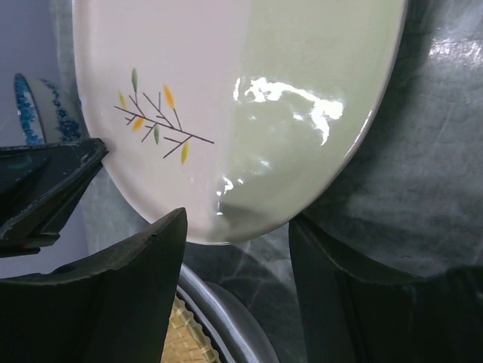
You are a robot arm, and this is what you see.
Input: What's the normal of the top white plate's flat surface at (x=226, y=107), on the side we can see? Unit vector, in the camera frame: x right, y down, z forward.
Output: [-0.60, 0.16, -0.78]
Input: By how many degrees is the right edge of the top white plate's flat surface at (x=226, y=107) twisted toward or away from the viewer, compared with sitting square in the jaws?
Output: Toward by 35 degrees.
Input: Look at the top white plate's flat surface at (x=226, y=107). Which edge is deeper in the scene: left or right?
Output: Left.
